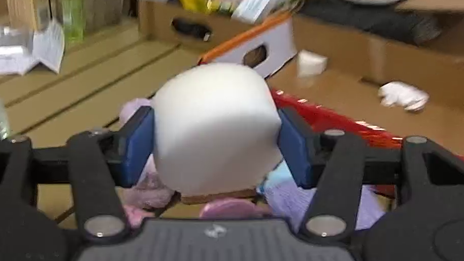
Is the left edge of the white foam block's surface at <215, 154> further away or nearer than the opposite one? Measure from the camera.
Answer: Nearer
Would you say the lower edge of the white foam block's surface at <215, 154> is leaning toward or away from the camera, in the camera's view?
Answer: Away
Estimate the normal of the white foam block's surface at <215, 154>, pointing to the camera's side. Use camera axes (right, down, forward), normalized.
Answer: [0.19, 0.68, -0.71]
